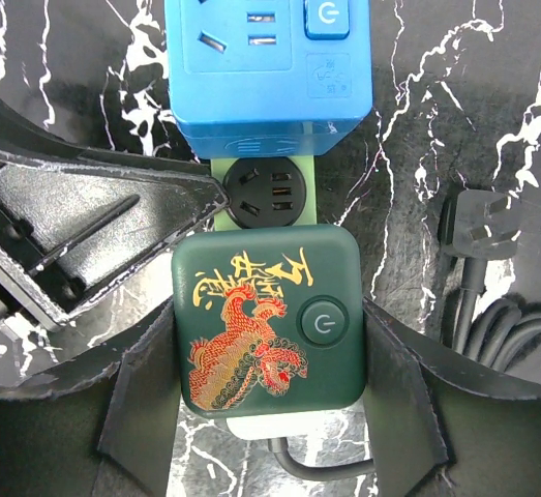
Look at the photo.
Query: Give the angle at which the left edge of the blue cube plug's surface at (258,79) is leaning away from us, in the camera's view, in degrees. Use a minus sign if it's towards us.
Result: 3
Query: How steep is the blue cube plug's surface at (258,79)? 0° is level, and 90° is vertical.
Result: 7°
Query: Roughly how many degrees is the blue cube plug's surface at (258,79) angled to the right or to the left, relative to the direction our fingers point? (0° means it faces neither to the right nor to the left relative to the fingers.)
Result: 0°
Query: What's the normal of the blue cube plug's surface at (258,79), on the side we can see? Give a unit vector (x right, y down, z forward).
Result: x=-0.02, y=0.11, z=-0.99
